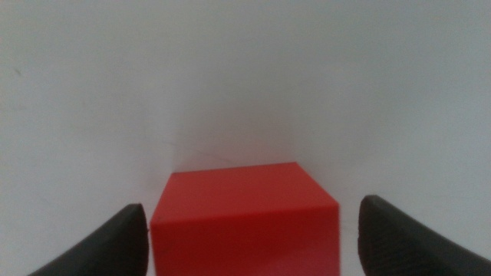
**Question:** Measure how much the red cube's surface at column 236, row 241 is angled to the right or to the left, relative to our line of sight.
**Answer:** To the right by 7°.

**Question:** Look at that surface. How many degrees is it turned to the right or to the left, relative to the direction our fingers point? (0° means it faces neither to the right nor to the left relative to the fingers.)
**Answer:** To the right by 9°.

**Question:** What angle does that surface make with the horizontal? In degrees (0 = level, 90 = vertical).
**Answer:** 1°.

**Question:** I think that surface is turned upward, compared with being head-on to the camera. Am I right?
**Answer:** Nope.

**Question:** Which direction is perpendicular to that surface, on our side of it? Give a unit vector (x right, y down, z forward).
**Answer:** (0.14, 0.11, -0.98)

